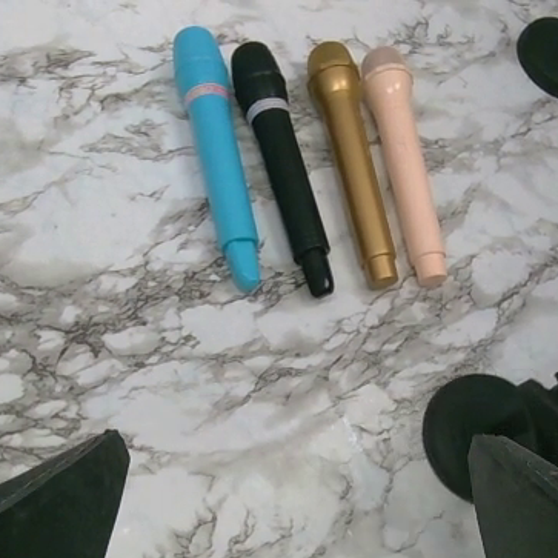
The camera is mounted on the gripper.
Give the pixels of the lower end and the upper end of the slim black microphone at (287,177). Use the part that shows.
(324,295) and (245,43)
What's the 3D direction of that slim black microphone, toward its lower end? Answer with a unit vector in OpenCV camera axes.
(0.27, 0.90, -0.35)
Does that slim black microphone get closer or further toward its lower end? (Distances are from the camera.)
closer
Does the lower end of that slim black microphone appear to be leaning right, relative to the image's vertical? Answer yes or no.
yes
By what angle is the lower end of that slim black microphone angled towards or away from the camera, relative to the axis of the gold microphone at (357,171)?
2 degrees away from the camera
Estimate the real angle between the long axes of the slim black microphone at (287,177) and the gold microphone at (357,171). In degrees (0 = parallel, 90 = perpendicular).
5 degrees
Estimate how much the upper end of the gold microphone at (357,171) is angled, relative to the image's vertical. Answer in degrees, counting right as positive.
-14
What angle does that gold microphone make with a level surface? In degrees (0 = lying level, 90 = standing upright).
3 degrees
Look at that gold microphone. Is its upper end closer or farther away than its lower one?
farther away
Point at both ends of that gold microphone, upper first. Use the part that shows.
(324,42) and (386,287)
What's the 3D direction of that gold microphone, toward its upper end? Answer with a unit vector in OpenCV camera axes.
(-0.18, -0.91, 0.38)
